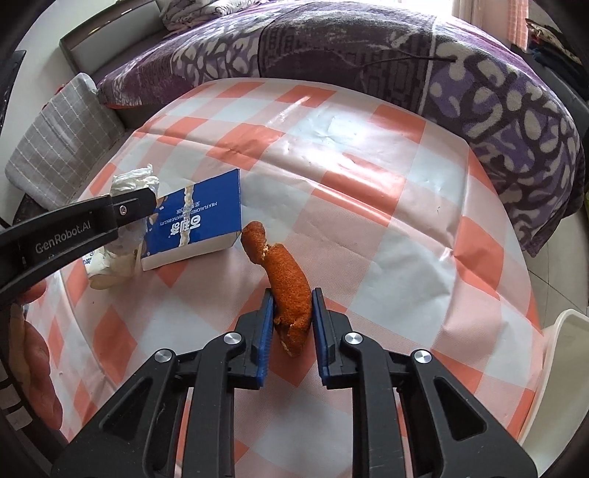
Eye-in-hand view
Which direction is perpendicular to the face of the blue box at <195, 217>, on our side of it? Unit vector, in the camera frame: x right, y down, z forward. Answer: [-0.19, -0.40, -0.90]
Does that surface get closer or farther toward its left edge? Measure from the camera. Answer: Farther.
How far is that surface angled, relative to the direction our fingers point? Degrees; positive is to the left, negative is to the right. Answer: 14
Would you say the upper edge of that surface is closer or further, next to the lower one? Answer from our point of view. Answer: Further.
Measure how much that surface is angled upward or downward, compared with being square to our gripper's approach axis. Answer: 39° upward.
